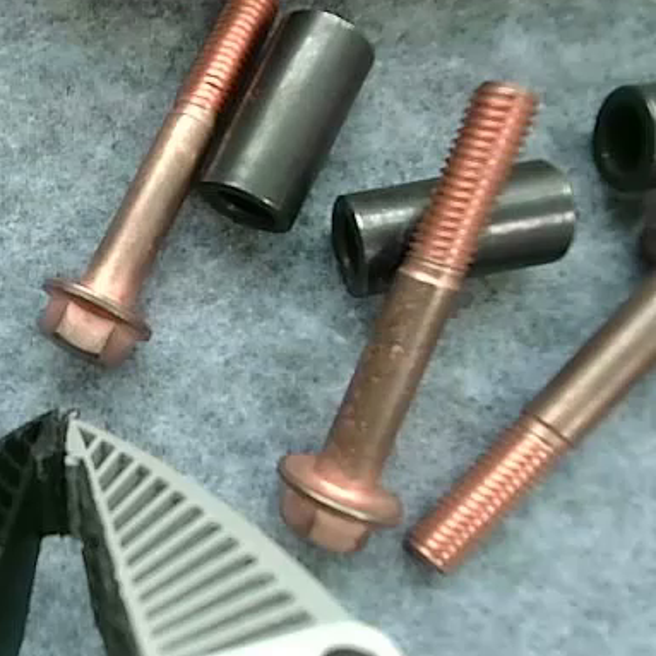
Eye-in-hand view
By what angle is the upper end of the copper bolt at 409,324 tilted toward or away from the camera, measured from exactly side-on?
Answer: 4° toward the camera
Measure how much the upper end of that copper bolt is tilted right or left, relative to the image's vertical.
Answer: 22° right
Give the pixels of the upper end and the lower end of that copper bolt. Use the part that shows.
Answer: 508,84 and 319,545
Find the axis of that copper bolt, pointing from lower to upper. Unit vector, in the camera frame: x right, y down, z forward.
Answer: [0.35, -0.93, -0.10]
